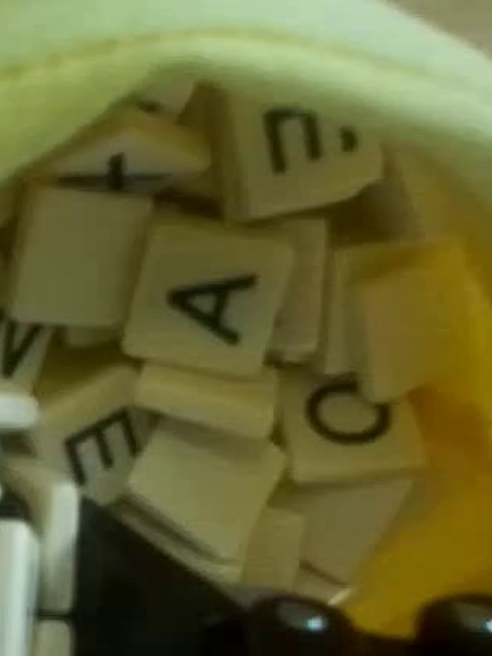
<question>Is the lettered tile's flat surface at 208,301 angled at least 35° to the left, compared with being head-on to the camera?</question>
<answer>No</answer>
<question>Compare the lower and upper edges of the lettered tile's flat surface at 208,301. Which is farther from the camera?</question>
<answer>Lower</answer>
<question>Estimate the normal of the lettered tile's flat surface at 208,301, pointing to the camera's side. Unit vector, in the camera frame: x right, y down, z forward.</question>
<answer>(0.27, 0.22, -0.94)</answer>
